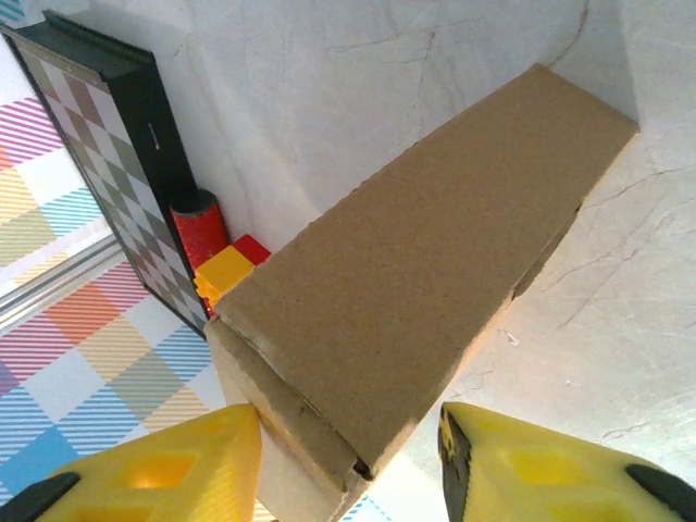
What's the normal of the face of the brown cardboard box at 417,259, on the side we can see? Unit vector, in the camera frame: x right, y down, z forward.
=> (0.14, -0.54, -0.83)
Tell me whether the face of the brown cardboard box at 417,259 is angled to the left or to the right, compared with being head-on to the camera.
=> to the right
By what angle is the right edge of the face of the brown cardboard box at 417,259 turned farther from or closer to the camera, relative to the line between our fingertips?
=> farther from the camera by 8°
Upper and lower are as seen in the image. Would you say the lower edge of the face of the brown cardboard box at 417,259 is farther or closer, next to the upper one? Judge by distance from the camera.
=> closer
